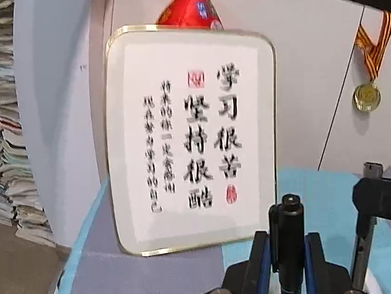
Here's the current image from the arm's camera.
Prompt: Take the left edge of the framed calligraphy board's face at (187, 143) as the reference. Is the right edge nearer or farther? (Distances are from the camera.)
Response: farther

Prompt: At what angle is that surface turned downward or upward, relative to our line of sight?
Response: down by 3 deg

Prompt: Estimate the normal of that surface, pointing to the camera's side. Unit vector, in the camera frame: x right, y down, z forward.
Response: (0.20, 0.07, -0.98)

